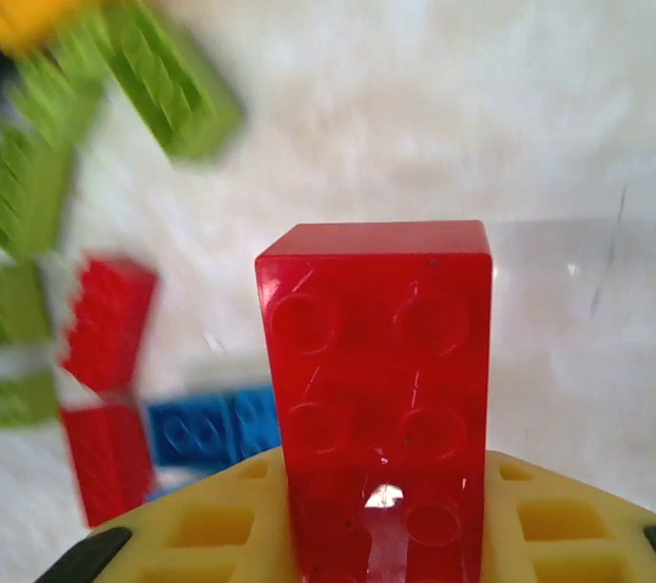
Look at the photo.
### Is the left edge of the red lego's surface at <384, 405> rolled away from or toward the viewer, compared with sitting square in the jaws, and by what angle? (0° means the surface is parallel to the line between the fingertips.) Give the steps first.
Normal (right, down, forward): (-0.23, 0.26, -0.94)
Line between the fingertips: (1.00, 0.00, -0.09)
Result: 9° away

